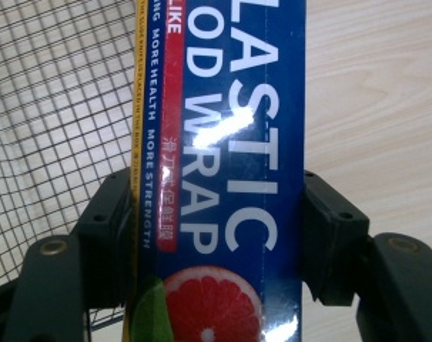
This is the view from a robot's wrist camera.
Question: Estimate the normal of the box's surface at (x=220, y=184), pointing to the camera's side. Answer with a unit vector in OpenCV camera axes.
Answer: x=0.21, y=-0.07, z=-0.98

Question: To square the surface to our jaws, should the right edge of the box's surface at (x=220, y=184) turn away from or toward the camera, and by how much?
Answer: Turn it 5° toward the camera

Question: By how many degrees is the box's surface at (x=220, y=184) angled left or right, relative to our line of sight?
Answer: 13° right

